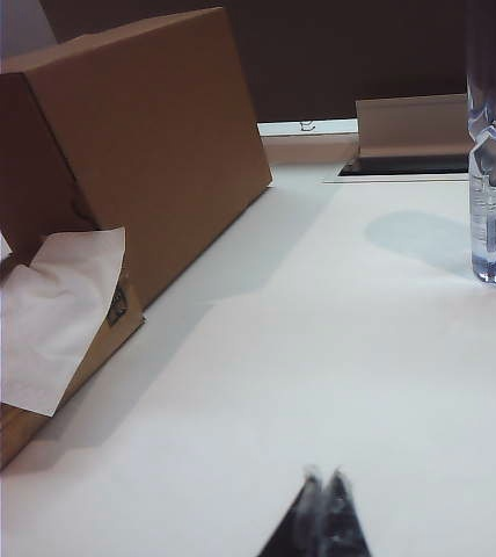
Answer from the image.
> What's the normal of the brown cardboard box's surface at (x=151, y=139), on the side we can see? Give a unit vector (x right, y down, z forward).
x=0.86, y=0.04, z=-0.51
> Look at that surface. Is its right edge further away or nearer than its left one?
further away
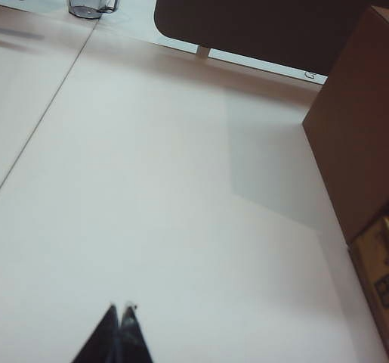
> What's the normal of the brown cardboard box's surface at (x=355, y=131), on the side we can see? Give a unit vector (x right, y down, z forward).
x=-0.97, y=-0.20, z=-0.15
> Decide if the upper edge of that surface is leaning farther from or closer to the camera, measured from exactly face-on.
farther
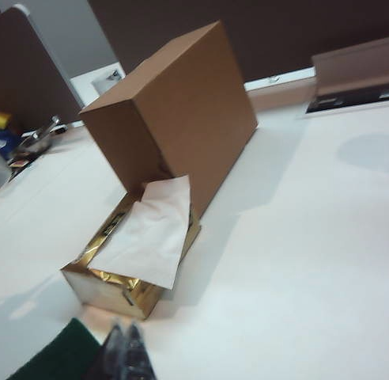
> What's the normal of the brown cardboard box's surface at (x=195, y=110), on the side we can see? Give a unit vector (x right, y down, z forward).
x=0.82, y=-0.03, z=-0.57
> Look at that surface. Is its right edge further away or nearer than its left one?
further away
